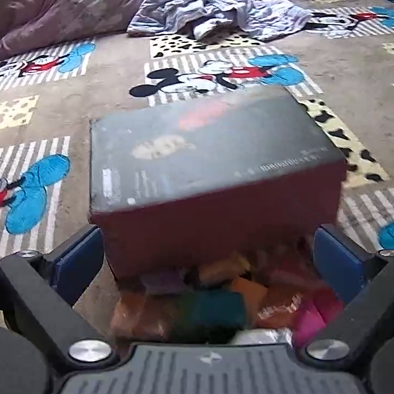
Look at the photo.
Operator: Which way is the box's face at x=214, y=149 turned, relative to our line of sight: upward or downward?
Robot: Upward.
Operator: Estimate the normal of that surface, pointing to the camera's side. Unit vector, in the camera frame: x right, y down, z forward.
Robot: x=-0.11, y=-0.74, z=-0.67
